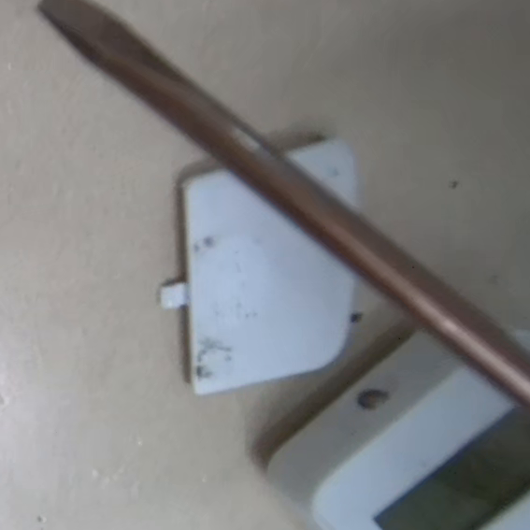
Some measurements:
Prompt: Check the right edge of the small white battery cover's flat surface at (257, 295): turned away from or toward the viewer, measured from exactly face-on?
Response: away

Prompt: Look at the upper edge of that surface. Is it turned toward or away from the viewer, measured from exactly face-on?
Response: toward

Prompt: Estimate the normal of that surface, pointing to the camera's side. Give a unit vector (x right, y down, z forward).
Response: (0.61, 0.30, -0.73)

